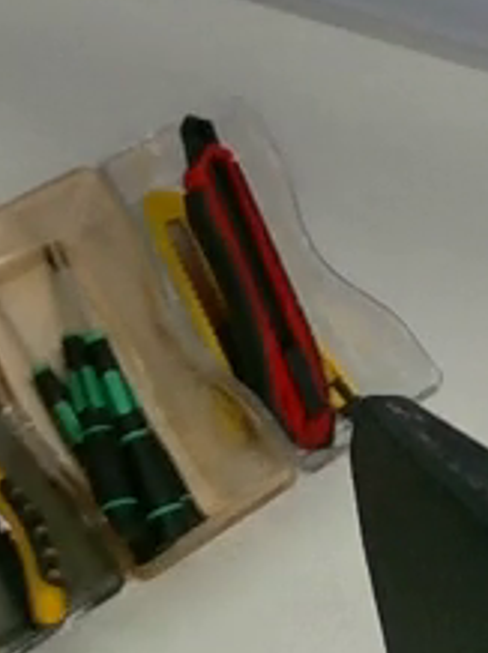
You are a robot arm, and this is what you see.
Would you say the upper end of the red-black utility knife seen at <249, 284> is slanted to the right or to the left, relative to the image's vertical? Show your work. Ends: upper <186, 118>; lower <312, 453>
Result: To the left
